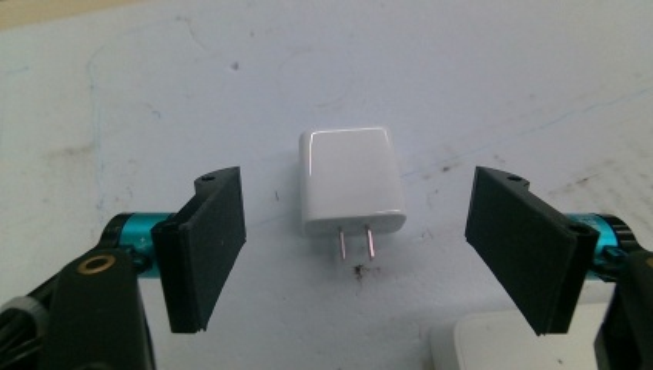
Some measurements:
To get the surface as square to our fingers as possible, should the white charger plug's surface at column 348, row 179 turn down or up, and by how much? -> Turn it 45 degrees down
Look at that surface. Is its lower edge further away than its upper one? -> No
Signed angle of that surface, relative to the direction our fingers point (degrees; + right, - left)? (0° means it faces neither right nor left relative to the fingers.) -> -1
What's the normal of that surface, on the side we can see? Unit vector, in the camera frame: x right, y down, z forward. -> [-0.01, -0.46, -0.89]
